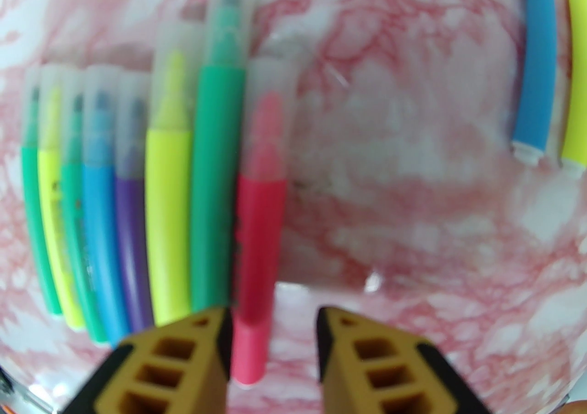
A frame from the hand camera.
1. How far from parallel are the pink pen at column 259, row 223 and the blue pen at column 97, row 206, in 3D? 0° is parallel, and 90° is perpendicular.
0°
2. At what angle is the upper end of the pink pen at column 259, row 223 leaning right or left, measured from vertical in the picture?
5° right
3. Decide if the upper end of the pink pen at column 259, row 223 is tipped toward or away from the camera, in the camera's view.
toward the camera
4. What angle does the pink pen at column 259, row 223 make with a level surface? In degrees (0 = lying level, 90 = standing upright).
4°
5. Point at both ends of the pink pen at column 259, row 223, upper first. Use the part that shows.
column 274, row 57 and column 247, row 385
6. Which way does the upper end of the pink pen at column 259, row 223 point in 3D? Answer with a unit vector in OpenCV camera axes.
x=0.10, y=-0.96, z=-0.24
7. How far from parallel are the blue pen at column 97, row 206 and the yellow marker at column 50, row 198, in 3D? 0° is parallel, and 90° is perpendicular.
1°
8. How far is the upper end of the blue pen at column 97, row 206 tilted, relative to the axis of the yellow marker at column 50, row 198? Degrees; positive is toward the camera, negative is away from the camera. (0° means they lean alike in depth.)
0
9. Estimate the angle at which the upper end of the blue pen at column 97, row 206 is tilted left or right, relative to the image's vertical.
3° left
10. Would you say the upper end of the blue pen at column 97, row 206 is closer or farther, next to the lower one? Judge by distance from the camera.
closer
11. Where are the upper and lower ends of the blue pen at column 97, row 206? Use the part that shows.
column 103, row 64 and column 119, row 345
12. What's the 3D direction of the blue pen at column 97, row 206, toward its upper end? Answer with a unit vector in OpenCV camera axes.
x=0.09, y=-0.96, z=-0.25
